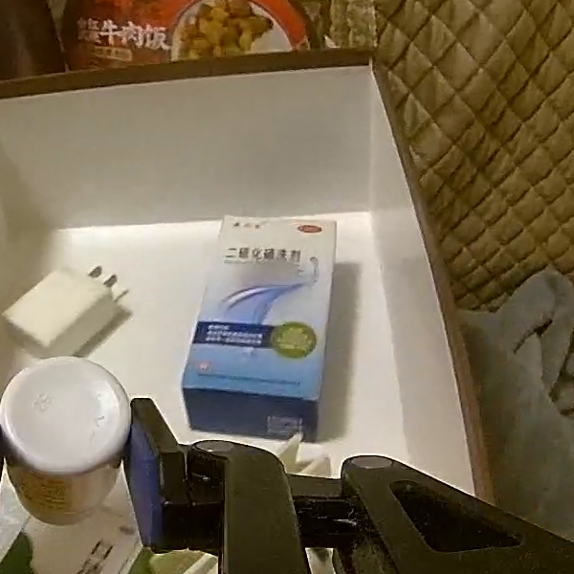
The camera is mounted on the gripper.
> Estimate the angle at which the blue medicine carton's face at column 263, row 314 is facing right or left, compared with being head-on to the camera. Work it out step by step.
Normal (right, down, forward): (-0.02, -0.67, -0.74)
Result: left by 3 degrees
